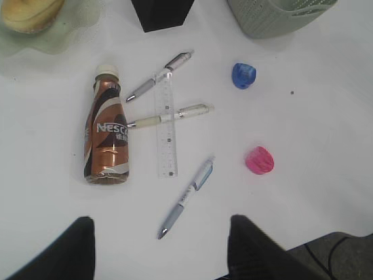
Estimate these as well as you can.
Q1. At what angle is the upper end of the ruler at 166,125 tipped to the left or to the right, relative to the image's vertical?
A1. left by 1°

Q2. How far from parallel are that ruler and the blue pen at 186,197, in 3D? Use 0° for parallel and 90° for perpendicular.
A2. 39°

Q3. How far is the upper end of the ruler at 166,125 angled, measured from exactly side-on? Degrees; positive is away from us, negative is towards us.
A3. 18

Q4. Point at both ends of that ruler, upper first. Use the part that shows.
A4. 165,72 and 167,177

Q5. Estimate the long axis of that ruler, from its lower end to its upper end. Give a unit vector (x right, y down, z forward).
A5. [-0.04, -0.97, 0.25]

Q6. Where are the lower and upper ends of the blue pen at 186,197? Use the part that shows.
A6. 158,238 and 215,157

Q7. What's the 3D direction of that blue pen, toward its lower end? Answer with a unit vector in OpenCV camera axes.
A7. [-0.54, 0.70, -0.46]

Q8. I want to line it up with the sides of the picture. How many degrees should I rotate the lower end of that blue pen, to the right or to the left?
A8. turn it right by 35°

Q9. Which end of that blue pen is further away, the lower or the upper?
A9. upper

